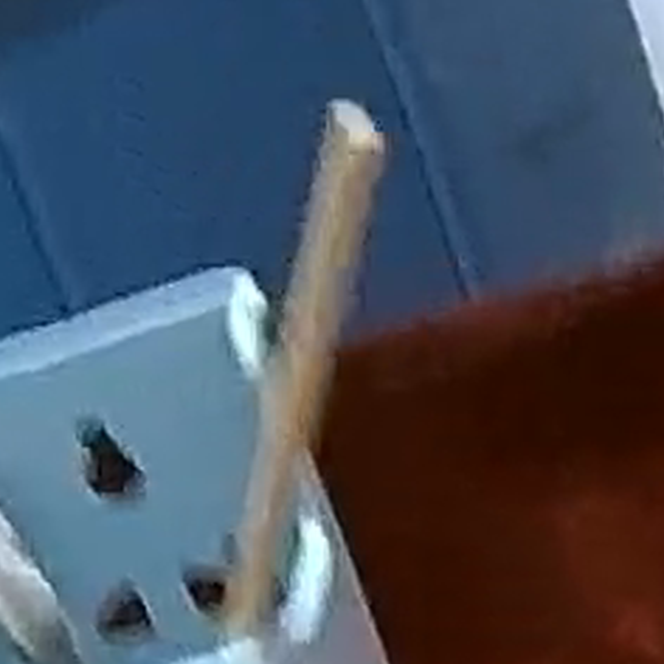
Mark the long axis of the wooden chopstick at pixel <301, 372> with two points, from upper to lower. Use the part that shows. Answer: <364, 105> and <239, 640>
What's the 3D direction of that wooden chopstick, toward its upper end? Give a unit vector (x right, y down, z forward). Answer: [0.20, -0.81, -0.56]
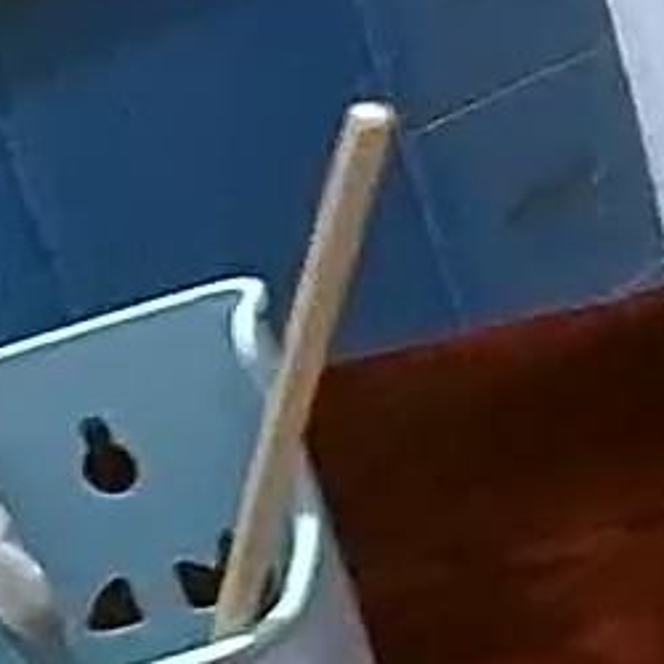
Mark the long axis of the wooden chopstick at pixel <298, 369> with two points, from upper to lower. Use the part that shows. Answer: <373, 101> and <228, 639>
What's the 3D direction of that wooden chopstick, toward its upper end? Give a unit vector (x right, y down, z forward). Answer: [0.22, -0.81, -0.55]
